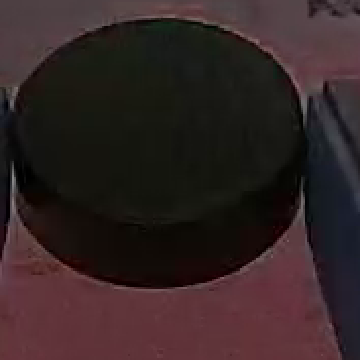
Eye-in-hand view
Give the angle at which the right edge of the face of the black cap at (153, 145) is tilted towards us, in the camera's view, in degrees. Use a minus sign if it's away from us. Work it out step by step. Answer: Normal (right, down, forward): (0.00, -0.67, -0.75)
Result: 1
